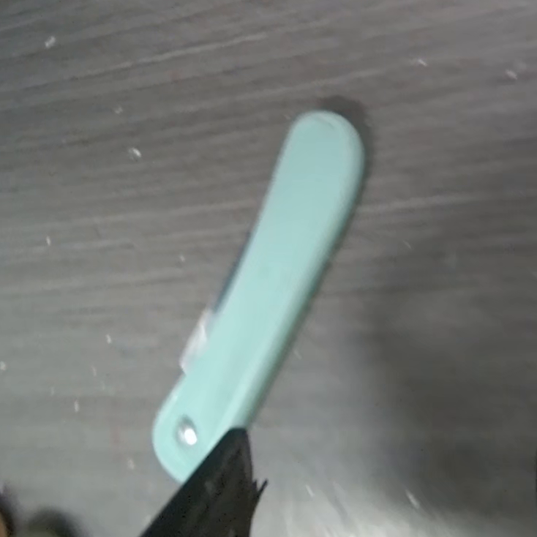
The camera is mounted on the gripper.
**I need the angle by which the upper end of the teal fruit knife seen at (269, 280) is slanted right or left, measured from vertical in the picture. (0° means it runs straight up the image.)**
Right by 24°

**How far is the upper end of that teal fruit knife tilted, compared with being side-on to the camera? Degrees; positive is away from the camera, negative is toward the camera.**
-19

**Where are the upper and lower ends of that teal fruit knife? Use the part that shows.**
(343, 117) and (179, 481)

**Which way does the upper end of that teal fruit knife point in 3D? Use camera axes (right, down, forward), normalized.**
(0.40, -0.88, -0.27)

